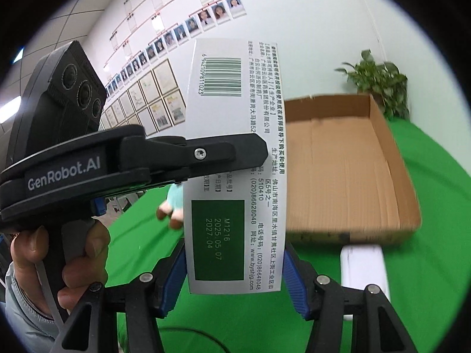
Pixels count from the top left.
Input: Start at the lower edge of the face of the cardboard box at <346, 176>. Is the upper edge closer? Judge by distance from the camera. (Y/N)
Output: N
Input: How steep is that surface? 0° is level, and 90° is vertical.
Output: 18°
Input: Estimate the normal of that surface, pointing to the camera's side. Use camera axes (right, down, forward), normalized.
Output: (-0.41, -0.63, -0.65)
